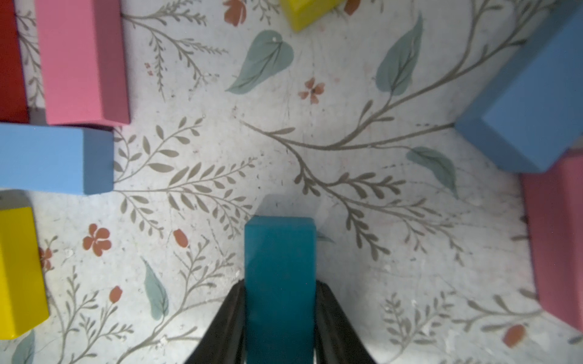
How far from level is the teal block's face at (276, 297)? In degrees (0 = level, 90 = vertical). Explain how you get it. Normal (right, down, forward): x=-0.02, y=0.05, z=-1.00
Up: x=-0.07, y=0.08, z=-0.99
Result: 3 degrees.
